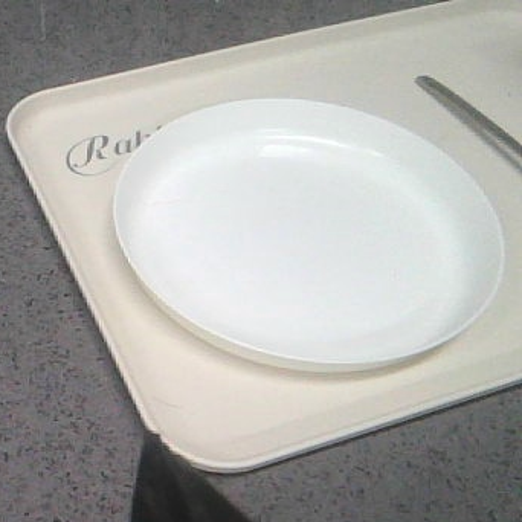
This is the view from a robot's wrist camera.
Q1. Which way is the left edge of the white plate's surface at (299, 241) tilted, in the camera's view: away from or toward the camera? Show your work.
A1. Normal (right, down, forward): [0.18, -0.68, -0.72]
Result: Toward

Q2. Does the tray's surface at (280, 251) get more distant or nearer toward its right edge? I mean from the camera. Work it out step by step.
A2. Normal (right, down, forward): [0.18, -0.68, -0.71]
Result: More distant

